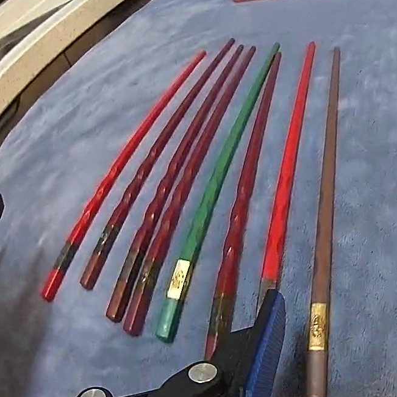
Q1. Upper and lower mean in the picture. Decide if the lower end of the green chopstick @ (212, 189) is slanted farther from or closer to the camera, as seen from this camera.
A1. closer to the camera

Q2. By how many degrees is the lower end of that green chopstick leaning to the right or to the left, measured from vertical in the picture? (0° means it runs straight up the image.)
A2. to the left by 21 degrees

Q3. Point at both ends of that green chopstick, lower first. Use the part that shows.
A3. (162, 340) and (277, 43)

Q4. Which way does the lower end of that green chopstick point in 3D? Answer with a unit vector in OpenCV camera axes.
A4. (-0.32, 0.78, -0.53)

